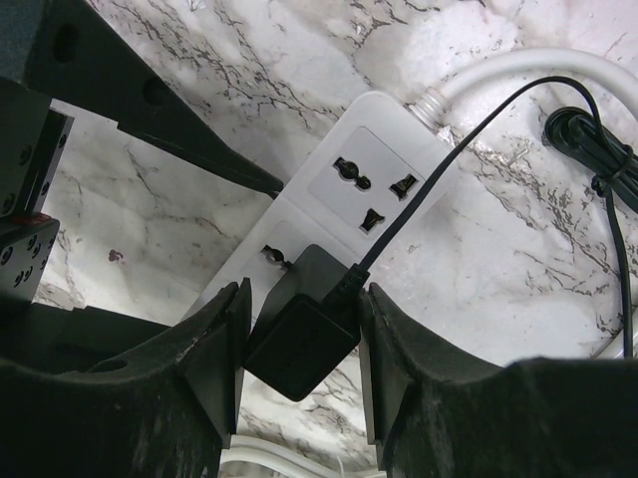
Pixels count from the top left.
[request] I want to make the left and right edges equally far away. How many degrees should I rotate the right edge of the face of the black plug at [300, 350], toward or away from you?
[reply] Turn it 4 degrees away from me
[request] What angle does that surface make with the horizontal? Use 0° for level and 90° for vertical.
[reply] 10 degrees
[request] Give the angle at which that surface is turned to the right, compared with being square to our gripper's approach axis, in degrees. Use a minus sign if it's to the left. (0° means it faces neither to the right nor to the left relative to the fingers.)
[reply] 0
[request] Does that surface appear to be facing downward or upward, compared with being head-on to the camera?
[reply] Downward
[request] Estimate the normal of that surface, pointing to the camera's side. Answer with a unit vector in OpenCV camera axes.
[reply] (-0.02, 0.29, -0.96)
